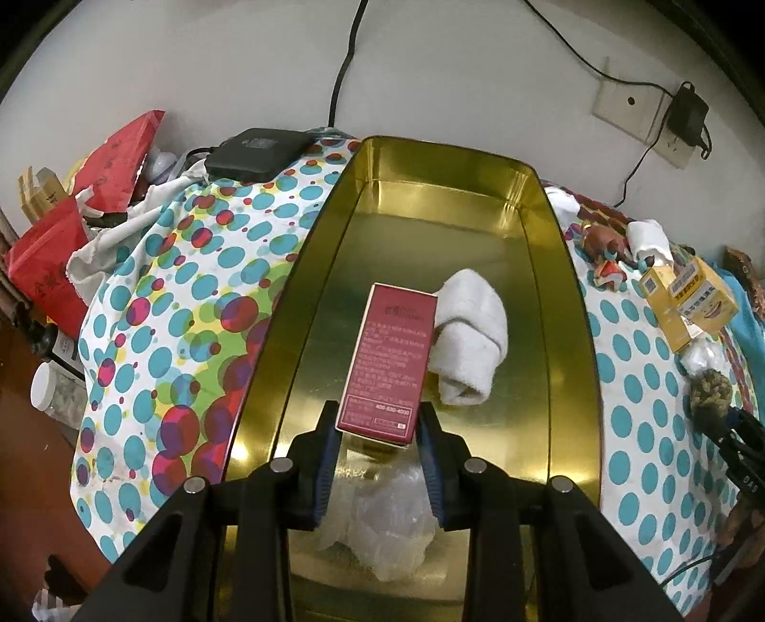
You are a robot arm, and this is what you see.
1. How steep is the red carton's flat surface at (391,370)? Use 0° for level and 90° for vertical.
8°
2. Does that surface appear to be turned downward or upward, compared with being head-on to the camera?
upward
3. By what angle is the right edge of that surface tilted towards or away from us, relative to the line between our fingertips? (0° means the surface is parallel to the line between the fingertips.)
towards us by 3°
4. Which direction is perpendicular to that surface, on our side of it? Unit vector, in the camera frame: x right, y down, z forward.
x=-0.01, y=-0.42, z=-0.91
